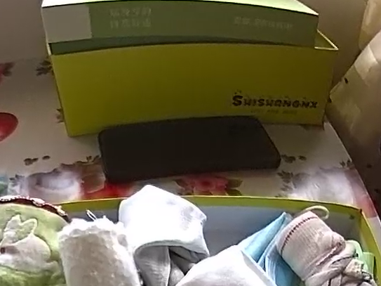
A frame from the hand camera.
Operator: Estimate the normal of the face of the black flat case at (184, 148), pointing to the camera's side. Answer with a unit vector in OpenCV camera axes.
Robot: x=0.02, y=-0.79, z=-0.62
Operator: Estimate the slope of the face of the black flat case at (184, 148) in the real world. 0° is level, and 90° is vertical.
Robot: 1°
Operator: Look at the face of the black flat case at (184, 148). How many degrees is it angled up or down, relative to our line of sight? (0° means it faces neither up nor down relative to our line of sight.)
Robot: 51° up
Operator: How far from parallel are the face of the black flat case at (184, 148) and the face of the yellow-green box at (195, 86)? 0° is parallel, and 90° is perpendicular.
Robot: 89°
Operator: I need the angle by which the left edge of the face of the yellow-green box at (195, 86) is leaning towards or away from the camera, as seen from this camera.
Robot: 14° towards
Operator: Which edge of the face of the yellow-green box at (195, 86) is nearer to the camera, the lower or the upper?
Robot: upper
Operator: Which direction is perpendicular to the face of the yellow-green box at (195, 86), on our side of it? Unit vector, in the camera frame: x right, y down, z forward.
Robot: x=0.19, y=0.60, z=-0.78
